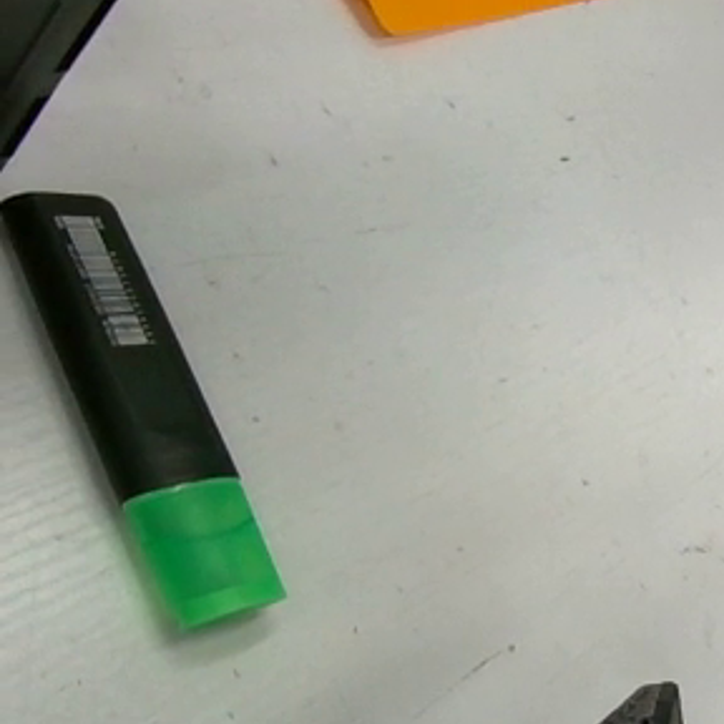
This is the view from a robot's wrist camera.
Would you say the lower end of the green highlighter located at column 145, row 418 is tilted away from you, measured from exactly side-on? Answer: nope
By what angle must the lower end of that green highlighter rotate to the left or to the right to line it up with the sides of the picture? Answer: turn it left by 23°
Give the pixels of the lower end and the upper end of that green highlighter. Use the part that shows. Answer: column 229, row 617 and column 47, row 191
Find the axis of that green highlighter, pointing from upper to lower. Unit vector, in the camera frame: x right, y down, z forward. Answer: [0.32, 0.91, -0.27]
